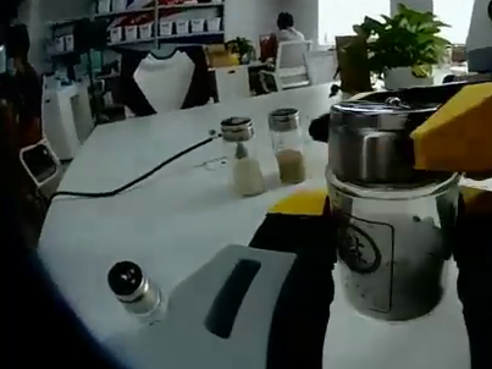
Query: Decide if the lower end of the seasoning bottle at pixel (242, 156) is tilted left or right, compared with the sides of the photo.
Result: Right
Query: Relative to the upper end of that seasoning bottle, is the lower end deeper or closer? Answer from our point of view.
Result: Deeper
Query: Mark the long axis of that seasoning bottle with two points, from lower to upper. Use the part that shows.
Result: (251, 195) and (235, 117)
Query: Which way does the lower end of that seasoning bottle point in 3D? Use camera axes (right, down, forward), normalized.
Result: (0.20, 0.86, 0.47)
